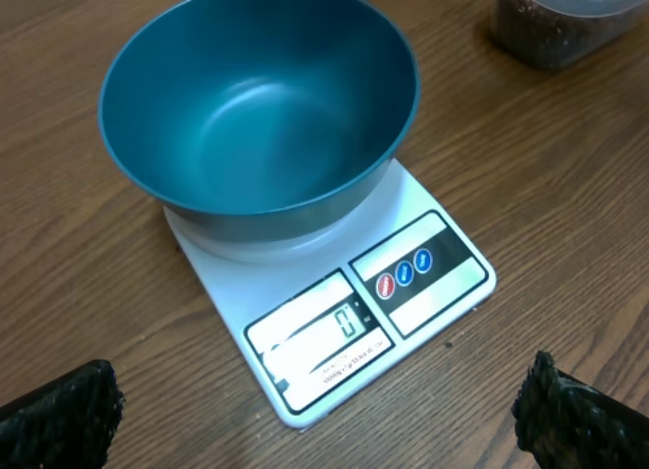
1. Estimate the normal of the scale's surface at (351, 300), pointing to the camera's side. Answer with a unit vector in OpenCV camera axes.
(0.00, -0.41, -0.91)
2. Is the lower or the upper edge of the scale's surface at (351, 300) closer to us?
The lower edge.
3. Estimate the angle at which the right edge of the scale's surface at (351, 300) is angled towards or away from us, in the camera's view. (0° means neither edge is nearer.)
Away from us by 4°.
